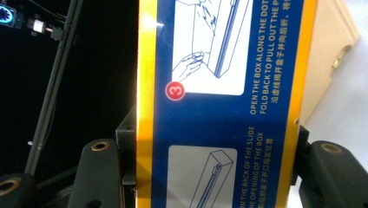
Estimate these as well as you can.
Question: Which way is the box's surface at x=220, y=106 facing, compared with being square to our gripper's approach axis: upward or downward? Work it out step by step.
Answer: Normal (right, down, forward): [-0.04, 0.17, -0.99]
Fingers: [-0.01, -0.31, 0.95]
Result: upward

